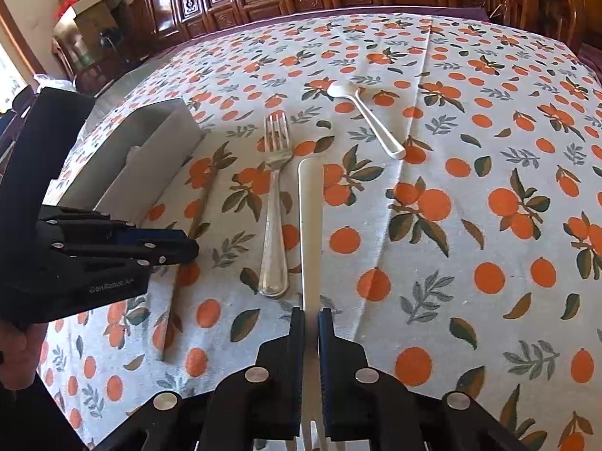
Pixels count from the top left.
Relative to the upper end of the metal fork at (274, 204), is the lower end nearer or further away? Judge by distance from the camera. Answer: Nearer.
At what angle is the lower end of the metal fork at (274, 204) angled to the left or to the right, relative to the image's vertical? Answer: Left by 2°.
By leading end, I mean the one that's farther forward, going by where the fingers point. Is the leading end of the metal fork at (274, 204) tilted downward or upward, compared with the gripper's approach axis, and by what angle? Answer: Up by 43°.
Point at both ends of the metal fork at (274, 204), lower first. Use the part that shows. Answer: (272, 297) and (279, 111)
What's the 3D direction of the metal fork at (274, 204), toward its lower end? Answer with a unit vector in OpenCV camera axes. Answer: [0.03, 0.80, -0.60]
